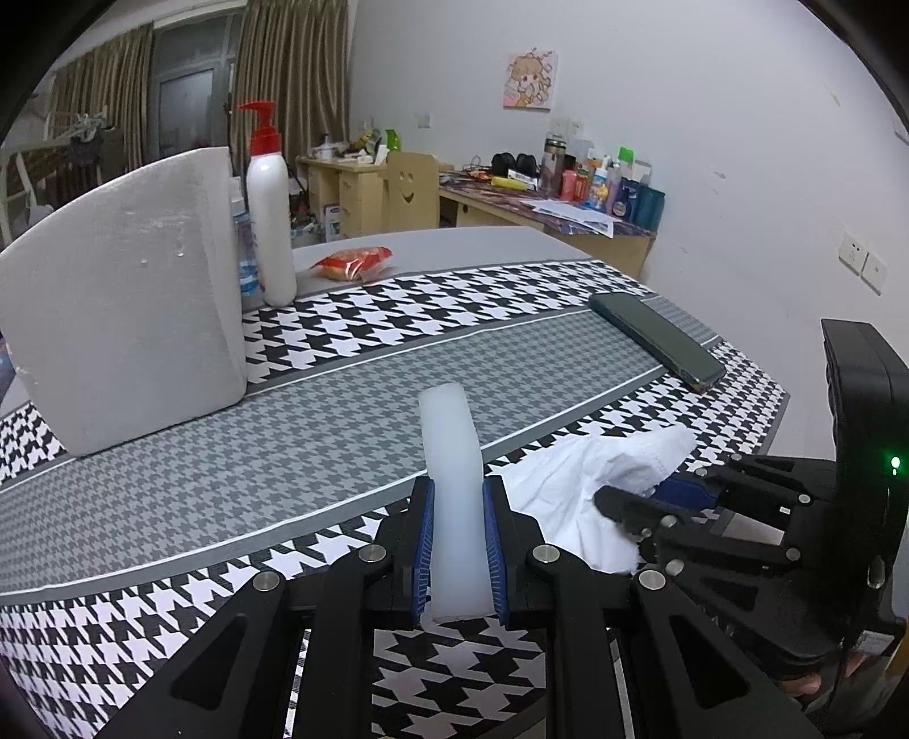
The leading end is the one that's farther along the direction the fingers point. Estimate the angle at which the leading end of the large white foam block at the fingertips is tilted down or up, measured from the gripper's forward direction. 33° up
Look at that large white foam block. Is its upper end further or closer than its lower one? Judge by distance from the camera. Further
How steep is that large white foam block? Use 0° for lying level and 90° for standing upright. 5°
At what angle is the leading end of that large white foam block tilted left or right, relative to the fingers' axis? 4° left
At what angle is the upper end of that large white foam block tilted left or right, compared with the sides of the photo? 4° left
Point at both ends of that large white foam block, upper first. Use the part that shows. (449, 383) and (465, 619)
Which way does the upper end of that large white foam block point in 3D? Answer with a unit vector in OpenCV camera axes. [-0.06, -0.69, 0.72]
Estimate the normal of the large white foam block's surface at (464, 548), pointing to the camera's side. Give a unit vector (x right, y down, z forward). [-0.01, -0.72, -0.70]
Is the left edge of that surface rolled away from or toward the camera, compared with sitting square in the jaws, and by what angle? 1° away from the camera
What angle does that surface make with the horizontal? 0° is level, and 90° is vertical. 9°
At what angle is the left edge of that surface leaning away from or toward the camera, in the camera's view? 1° toward the camera
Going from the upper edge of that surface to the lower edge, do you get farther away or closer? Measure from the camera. Closer
